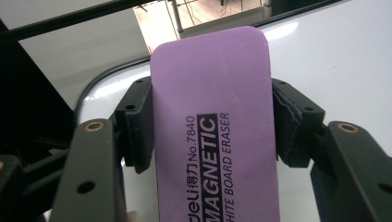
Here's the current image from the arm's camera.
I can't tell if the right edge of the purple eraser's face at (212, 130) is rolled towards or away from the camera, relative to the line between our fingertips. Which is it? Towards the camera
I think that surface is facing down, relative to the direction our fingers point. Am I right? Nope
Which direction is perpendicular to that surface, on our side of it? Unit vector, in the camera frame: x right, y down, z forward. [-0.19, -0.02, -0.98]
